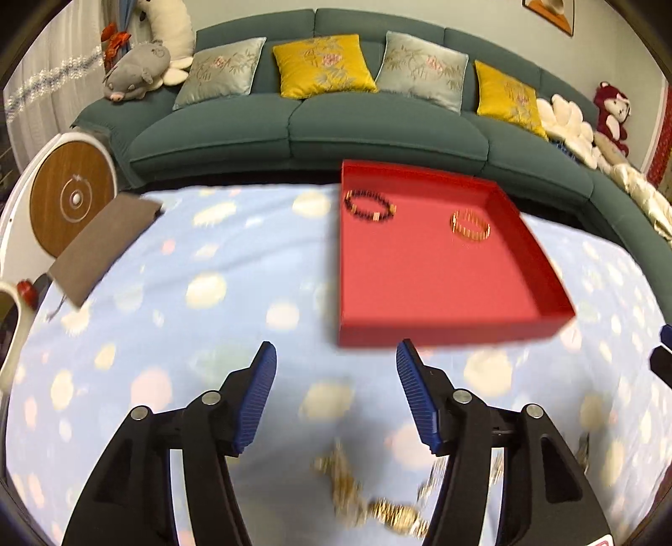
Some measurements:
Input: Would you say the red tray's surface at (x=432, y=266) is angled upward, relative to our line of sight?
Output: yes
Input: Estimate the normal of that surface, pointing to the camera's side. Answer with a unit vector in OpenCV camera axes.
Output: [0.04, -0.64, -0.76]
